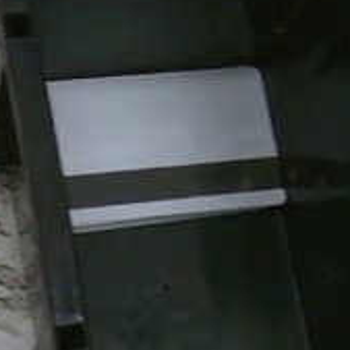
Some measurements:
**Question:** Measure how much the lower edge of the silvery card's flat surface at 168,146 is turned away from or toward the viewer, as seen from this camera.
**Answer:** 28 degrees toward

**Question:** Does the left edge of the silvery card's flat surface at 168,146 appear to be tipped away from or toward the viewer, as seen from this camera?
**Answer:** toward

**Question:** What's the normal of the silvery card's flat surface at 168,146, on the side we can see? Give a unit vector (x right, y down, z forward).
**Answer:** [0.27, -0.43, -0.86]

